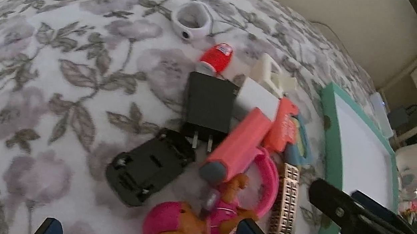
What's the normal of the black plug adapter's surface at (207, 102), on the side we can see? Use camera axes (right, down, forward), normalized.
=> (0.32, -0.40, -0.86)
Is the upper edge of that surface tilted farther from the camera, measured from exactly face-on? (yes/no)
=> yes
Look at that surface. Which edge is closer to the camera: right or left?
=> the left edge
